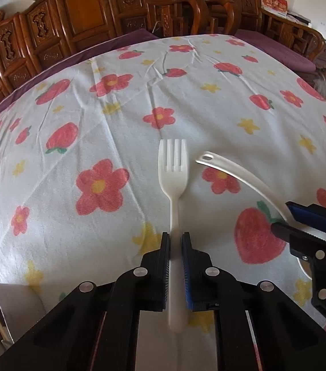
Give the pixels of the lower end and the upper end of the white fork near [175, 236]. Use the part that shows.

[178, 333] and [172, 139]

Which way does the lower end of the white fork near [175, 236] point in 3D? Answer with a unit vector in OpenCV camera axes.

x=0.00, y=0.91, z=-0.42

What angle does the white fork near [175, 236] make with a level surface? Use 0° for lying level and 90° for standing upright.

1°.

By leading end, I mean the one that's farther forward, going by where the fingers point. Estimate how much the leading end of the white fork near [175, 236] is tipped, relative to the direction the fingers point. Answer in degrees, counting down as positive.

-53

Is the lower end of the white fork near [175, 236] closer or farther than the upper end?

Closer.

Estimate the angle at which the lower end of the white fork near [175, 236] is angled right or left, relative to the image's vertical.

Right by 2°.

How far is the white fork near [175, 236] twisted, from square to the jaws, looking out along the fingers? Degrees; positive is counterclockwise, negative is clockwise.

2

